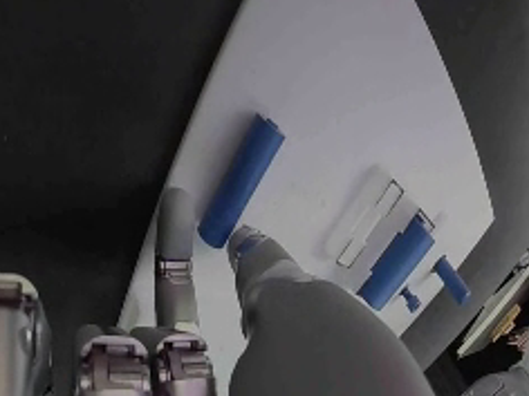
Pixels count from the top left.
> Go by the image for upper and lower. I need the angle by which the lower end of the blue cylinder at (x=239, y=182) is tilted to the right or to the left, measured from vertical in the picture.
27° left
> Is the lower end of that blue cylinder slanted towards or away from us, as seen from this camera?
away
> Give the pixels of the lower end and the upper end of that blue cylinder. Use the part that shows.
(x=209, y=243) and (x=271, y=121)
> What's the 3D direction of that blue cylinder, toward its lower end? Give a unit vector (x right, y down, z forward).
[-0.55, 0.80, 0.25]
